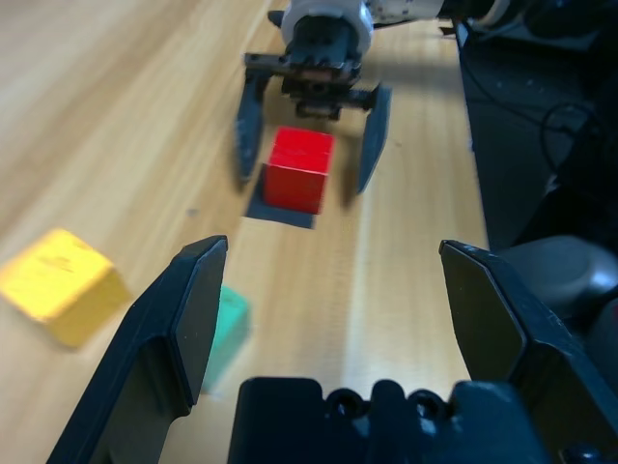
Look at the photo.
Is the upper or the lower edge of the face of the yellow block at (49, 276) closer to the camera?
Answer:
lower
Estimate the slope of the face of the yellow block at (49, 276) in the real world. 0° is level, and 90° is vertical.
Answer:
1°
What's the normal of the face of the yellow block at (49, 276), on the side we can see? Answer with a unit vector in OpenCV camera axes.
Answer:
(0.12, -0.60, -0.79)
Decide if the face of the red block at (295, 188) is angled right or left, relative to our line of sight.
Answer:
left
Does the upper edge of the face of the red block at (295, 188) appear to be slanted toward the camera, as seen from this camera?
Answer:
yes
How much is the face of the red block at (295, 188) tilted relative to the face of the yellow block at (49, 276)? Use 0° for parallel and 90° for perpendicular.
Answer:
89°
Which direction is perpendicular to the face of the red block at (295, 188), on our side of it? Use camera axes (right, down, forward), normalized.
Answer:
(-0.16, 0.76, -0.63)
